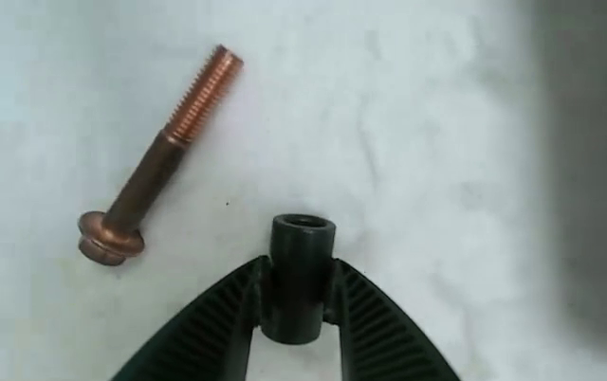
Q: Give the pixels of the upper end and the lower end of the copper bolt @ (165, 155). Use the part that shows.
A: (231, 51) and (96, 261)
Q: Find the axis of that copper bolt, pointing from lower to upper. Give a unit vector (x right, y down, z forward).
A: x=0.60, y=-0.78, z=-0.19
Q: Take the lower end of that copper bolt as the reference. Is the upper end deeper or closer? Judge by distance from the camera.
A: closer
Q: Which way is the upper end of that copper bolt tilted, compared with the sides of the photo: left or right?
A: right
